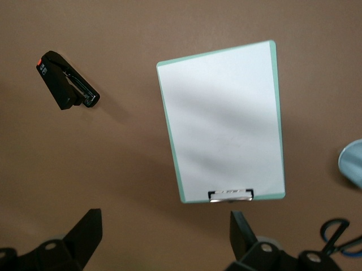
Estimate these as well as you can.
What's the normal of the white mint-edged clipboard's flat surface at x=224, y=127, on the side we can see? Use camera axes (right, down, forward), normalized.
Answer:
[-0.20, 0.24, -0.95]
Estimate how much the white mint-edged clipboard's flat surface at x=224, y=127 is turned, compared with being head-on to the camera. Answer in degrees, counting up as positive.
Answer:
-12
